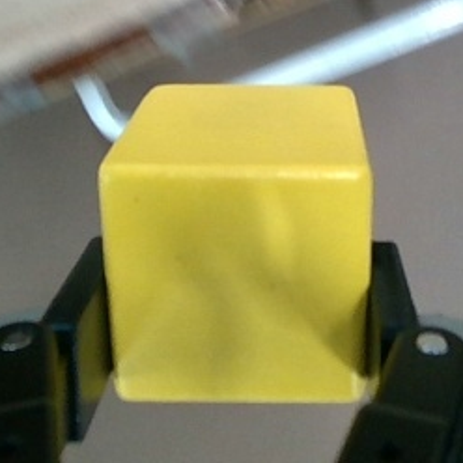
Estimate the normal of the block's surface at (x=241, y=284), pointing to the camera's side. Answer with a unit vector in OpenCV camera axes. [-0.09, 0.42, -0.90]
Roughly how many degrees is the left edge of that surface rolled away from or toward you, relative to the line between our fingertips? 1 deg away from me
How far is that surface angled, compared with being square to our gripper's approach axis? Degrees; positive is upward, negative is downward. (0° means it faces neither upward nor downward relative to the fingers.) -1
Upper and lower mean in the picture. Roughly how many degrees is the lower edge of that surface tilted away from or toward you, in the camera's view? 28 deg away from me
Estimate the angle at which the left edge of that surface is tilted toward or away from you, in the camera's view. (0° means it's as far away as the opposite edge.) 5 deg away from me
